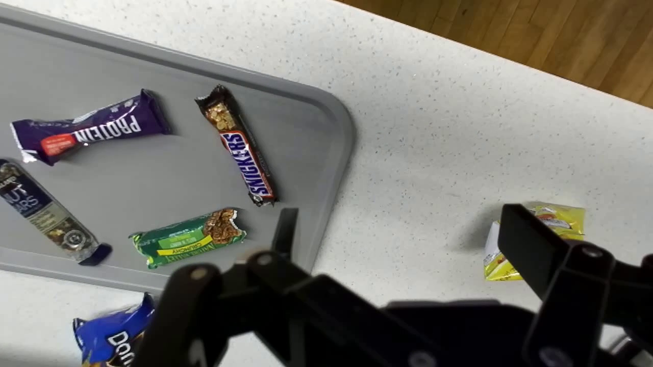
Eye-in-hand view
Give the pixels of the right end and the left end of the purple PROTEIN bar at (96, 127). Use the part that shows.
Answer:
(163, 109) and (18, 149)
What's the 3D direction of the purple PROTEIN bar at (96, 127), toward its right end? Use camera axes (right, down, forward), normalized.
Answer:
x=0.96, y=-0.29, z=0.05
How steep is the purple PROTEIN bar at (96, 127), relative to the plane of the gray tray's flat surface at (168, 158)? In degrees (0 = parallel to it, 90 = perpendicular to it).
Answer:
7 deg.
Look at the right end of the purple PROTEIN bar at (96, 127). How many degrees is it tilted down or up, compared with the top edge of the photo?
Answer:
Up by 16 deg.
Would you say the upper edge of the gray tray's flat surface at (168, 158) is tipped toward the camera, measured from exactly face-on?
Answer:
Yes.
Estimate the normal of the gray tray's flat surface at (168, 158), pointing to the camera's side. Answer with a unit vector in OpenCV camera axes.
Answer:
x=0.05, y=0.46, z=-0.89
